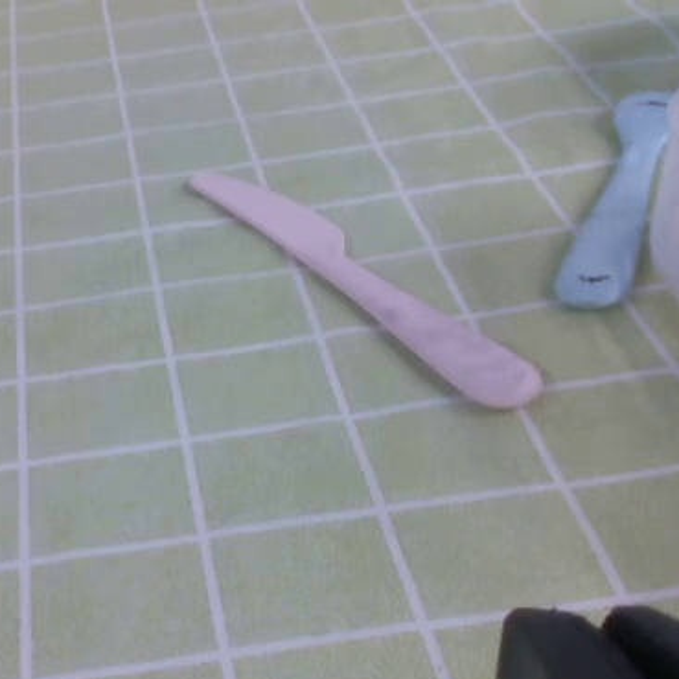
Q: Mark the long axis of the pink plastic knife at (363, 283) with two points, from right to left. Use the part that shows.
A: (526, 407) and (205, 159)
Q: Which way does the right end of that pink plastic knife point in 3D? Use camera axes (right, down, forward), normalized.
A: (0.56, 0.48, -0.68)
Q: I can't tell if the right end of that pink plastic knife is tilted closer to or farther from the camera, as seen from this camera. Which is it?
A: Closer
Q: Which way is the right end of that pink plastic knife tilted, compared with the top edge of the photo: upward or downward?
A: Down
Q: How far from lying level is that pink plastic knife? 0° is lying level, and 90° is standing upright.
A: 0 degrees
